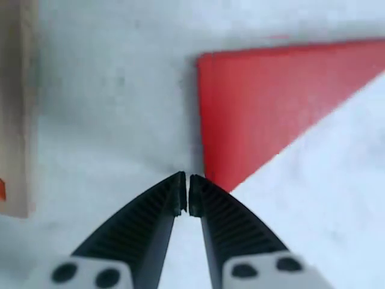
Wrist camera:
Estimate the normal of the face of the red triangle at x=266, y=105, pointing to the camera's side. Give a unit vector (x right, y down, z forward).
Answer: (-0.08, 0.46, -0.88)
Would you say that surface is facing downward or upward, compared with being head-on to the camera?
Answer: down
